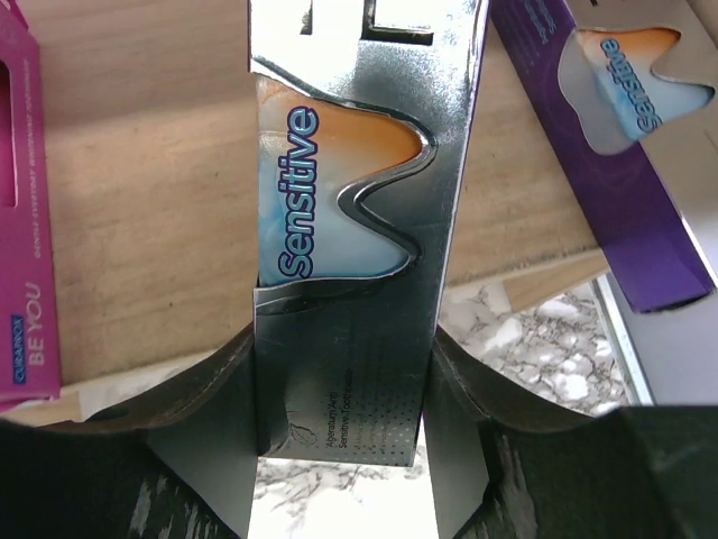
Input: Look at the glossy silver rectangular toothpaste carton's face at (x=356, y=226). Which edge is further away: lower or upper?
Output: The lower edge
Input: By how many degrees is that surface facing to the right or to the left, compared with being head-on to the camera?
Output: 3 degrees to the left
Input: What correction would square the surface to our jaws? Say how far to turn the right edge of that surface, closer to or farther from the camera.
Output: Turn it 2 degrees farther from the camera
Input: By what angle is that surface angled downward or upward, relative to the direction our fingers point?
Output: 28 degrees upward
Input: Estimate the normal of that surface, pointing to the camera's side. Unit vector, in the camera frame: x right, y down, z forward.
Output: x=-0.04, y=0.37, z=-0.93
